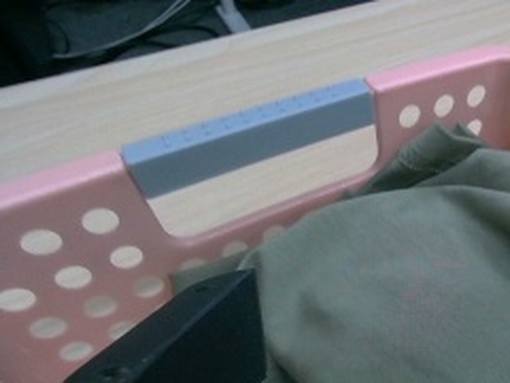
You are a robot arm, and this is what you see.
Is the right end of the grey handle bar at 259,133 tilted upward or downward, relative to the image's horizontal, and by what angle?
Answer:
18° up
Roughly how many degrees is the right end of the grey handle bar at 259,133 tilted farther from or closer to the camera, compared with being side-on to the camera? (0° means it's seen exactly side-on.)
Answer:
7° farther
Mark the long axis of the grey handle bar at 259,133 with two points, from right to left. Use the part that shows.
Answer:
372,96 and 131,175
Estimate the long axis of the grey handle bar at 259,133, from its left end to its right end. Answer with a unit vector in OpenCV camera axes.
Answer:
x=0.92, y=-0.38, z=0.06
